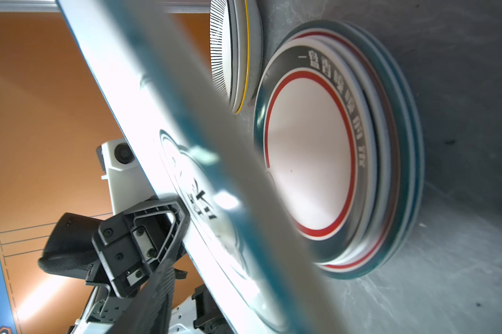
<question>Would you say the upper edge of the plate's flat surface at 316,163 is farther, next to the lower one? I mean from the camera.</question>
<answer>No.</answer>
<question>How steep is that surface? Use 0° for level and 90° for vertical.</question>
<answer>2°.</answer>
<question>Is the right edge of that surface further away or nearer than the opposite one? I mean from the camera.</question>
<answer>Nearer.</answer>
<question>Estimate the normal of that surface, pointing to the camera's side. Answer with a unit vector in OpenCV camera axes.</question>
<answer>(-0.96, 0.10, -0.28)</answer>
